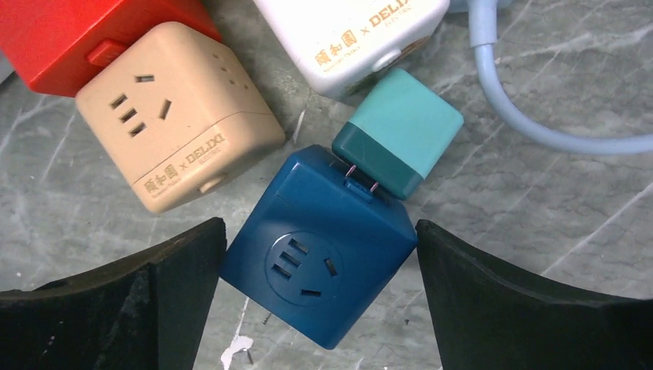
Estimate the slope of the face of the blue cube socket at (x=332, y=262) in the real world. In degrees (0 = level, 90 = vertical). 4°
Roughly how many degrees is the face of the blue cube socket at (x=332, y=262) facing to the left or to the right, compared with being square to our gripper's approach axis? 5° to the left
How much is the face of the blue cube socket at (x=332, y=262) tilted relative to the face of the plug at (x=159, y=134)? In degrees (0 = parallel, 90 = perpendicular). 5°
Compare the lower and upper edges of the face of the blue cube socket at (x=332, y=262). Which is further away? the lower edge
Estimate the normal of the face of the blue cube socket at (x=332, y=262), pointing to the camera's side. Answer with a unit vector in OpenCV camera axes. x=-0.09, y=0.14, z=-0.99
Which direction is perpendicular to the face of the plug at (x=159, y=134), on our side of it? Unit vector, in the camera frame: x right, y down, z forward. x=-0.16, y=0.18, z=-0.97
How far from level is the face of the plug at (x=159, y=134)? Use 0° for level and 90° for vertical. 2°
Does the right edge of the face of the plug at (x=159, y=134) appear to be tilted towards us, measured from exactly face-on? yes
